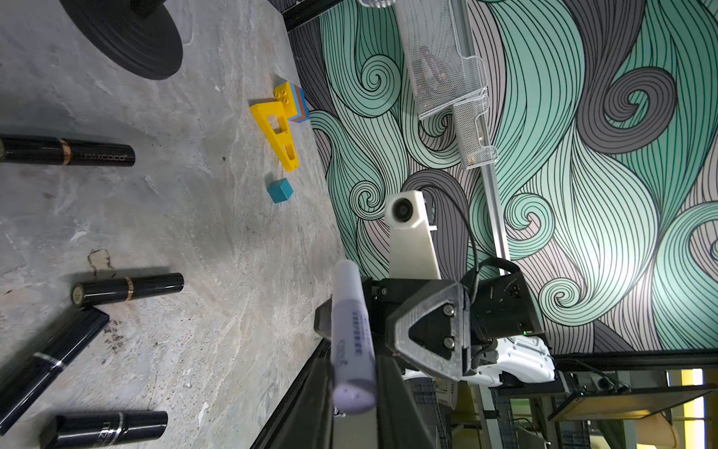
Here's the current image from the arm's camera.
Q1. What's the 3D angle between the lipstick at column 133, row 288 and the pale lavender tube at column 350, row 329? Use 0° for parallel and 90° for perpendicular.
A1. 32 deg.

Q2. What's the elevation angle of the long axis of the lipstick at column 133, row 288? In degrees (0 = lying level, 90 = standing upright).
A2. 2 deg.

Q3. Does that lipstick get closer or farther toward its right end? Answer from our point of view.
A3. Farther.

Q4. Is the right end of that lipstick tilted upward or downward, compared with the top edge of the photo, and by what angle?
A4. Up by 8 deg.

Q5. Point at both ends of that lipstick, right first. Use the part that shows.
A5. column 183, row 282 and column 71, row 297

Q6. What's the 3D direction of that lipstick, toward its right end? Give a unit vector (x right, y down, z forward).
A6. (0.37, 0.07, 0.93)

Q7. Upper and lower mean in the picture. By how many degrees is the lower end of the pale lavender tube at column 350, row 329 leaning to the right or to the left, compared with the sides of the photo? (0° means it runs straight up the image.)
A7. Right by 5 deg.

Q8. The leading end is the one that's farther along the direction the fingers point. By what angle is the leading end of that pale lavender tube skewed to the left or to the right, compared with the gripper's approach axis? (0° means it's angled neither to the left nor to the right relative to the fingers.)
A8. Left by 4 deg.

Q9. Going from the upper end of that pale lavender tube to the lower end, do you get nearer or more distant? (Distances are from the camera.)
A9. Nearer.

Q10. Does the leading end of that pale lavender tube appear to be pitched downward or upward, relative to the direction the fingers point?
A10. Down.

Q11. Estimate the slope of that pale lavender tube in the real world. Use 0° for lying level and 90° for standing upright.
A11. 20 deg.

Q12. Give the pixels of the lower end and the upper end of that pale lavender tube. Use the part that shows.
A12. column 356, row 413 and column 344, row 260

